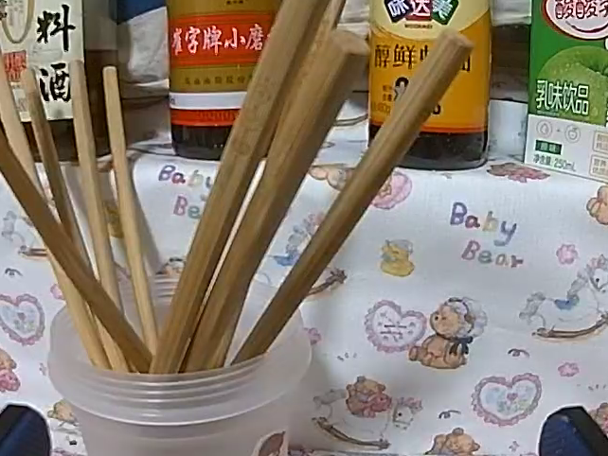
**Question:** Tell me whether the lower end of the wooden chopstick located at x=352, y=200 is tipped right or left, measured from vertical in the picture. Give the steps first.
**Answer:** Ends: lower x=241, y=366; upper x=461, y=34
Result: Left

